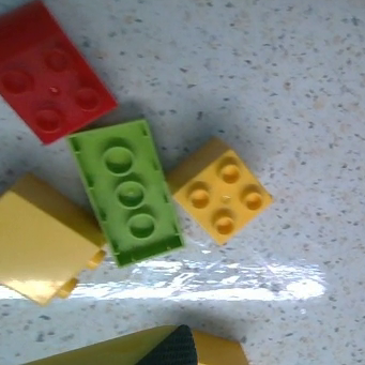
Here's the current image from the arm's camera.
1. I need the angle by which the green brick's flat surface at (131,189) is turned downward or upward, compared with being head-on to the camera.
14° down
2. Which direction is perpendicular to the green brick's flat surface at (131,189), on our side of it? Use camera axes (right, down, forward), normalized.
(0.08, 0.22, -0.97)
